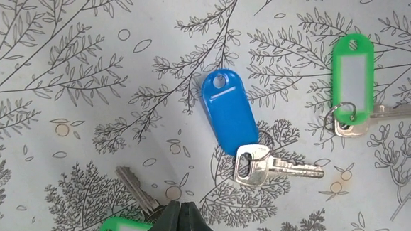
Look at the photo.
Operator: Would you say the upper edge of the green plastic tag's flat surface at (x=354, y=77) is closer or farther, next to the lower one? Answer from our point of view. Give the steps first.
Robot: Normal (right, down, forward): x=0.04, y=-0.11, z=-0.99
Result: Farther.
